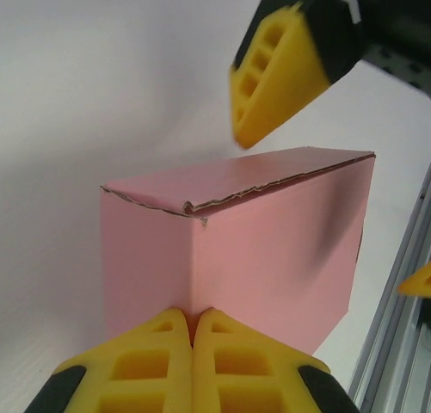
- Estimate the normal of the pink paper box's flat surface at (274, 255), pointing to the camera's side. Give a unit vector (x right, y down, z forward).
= (0.77, 0.21, -0.60)
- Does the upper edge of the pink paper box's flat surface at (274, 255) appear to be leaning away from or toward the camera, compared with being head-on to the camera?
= Toward
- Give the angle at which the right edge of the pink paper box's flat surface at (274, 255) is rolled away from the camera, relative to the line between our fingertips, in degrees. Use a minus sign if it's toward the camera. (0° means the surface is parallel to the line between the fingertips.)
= 45
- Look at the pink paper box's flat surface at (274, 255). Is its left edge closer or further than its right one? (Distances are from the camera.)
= Closer
